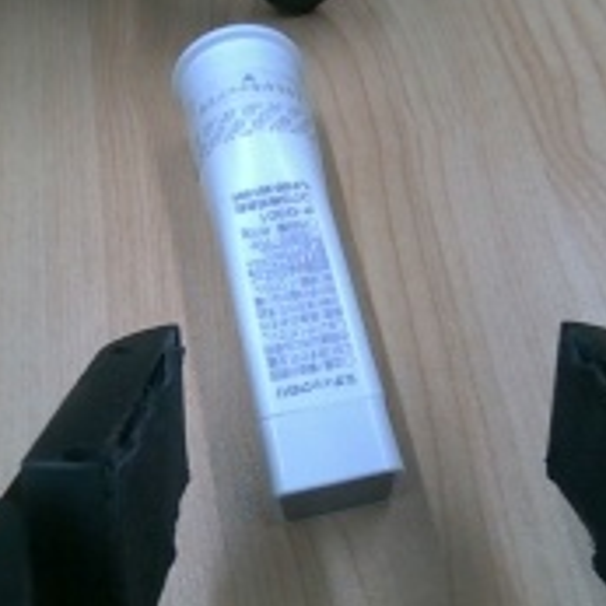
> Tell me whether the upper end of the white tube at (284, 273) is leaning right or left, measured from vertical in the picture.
left
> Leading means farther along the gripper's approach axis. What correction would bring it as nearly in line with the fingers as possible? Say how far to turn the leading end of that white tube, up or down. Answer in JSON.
{"turn": "down", "degrees": 47}
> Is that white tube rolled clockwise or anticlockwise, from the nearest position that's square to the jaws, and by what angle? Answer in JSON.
{"direction": "anticlockwise", "degrees": 17}
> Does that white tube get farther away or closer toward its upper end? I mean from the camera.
farther away
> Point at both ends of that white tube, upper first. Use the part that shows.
(224, 28) and (340, 507)
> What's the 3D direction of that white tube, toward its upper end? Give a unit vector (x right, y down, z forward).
(-0.22, -0.86, 0.46)
